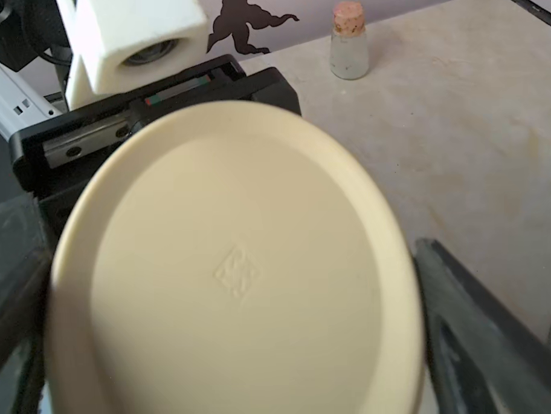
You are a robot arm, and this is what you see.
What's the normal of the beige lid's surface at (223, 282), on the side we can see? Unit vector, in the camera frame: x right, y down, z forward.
[0.11, -0.22, -0.97]

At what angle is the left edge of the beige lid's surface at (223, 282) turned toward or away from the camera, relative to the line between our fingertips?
Toward the camera by 2 degrees.

